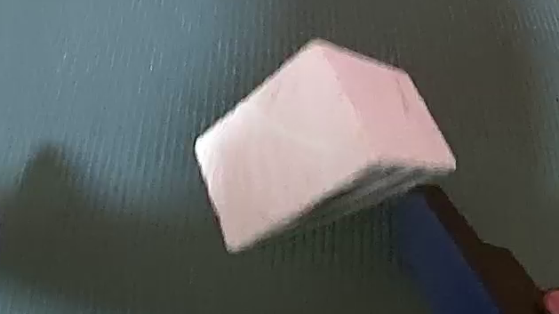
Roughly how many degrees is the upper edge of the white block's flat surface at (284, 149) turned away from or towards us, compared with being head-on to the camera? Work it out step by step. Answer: Normal (right, down, forward): x=-0.62, y=-0.06, z=-0.78
Result: 5 degrees away.
